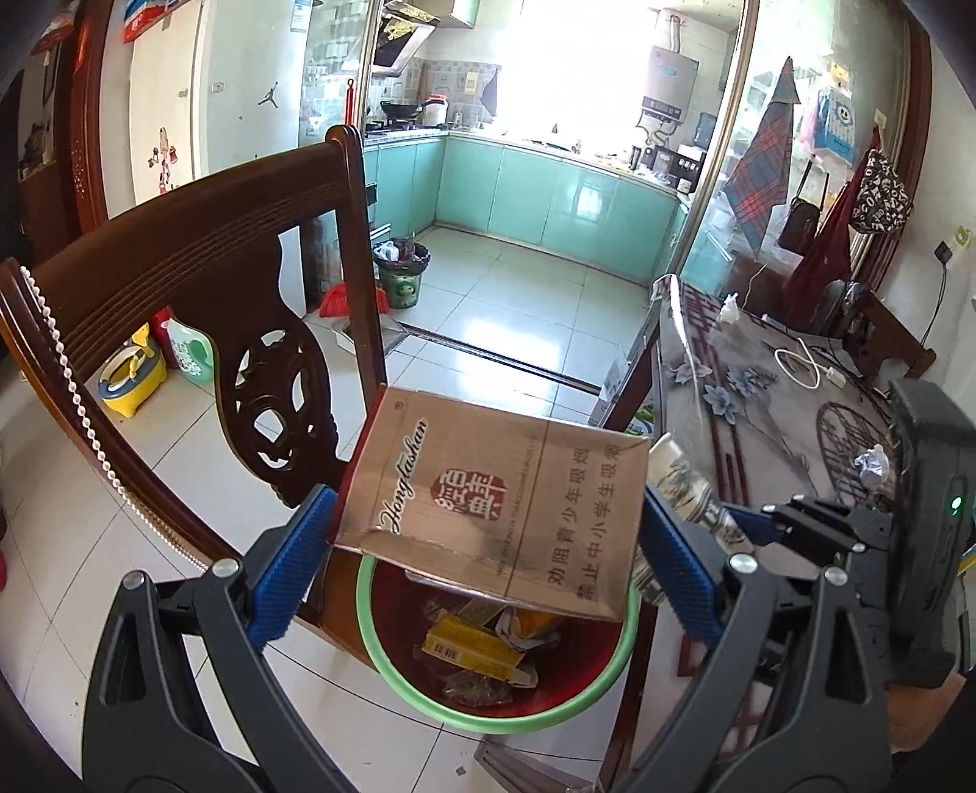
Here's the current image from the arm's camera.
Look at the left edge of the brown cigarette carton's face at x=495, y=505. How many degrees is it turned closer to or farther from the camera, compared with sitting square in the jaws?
6° farther.
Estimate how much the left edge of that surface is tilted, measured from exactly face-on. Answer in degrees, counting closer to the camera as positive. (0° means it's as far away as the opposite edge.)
-4
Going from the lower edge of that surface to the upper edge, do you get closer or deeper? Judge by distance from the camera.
Deeper.
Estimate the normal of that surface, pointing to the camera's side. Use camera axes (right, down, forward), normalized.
[-0.09, -0.42, -0.90]
